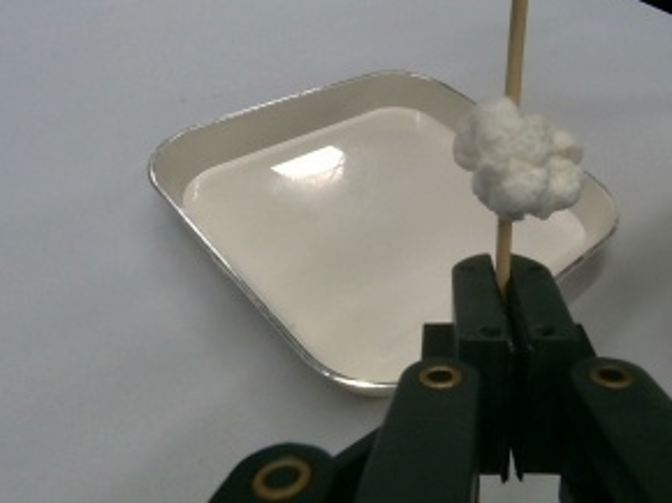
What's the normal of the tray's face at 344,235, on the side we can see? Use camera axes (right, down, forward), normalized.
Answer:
[-0.01, -0.69, -0.72]
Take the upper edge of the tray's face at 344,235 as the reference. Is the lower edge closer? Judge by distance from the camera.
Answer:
Yes
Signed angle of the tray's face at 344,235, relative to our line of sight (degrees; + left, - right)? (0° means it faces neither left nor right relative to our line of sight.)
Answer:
-1
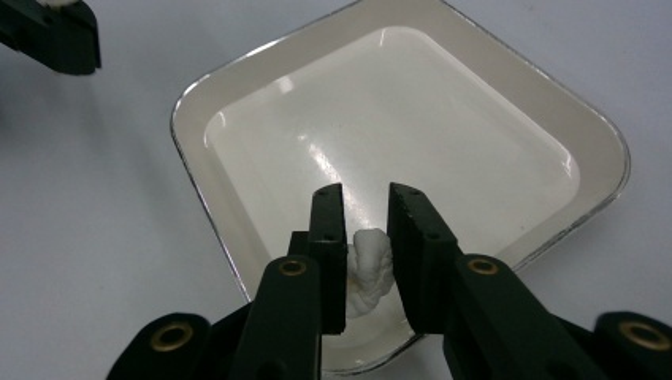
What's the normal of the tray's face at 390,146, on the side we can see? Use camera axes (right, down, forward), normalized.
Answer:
[-0.11, -0.49, -0.86]
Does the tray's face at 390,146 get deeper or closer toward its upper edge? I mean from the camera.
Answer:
Deeper
